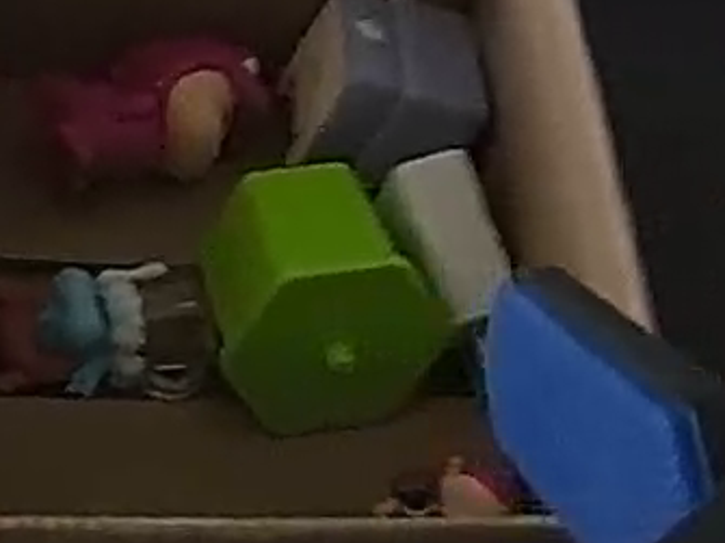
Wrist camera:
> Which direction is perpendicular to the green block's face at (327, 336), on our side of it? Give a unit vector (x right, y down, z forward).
[0.24, 0.51, -0.82]
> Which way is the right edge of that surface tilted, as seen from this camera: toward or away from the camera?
away
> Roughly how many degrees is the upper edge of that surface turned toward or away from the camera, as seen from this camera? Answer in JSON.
{"direction": "toward", "degrees": 34}
